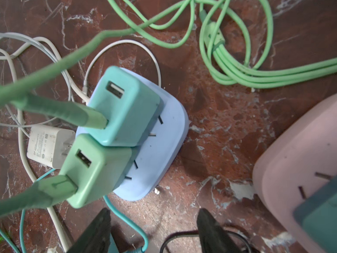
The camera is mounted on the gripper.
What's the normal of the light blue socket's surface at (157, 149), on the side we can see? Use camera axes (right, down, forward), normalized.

x=-0.26, y=-0.07, z=-0.96

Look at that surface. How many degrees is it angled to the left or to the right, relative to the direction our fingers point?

25° left

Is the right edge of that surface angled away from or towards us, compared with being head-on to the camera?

towards

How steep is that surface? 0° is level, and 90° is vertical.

2°

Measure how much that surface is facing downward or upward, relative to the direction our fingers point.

30° up

